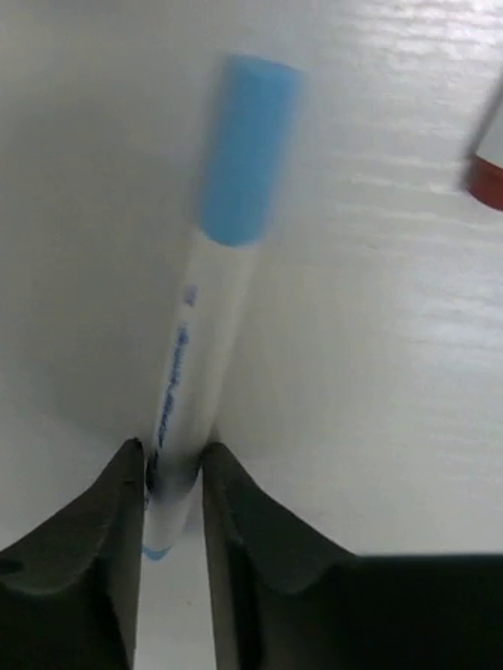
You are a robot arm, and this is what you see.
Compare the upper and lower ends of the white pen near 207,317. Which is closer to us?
upper
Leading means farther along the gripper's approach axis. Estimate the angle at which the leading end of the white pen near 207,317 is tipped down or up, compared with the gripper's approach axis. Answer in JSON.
{"direction": "up", "degrees": 75}
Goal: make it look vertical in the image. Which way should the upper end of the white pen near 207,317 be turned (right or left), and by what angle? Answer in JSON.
{"turn": "left", "degrees": 13}
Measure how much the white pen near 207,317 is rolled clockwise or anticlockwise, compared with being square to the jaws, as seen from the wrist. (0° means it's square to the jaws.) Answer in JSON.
{"direction": "clockwise", "degrees": 11}
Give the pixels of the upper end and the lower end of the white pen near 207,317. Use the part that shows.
268,59 and 151,558
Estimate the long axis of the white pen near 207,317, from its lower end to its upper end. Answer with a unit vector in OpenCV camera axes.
x=0.24, y=-0.85, z=-0.48
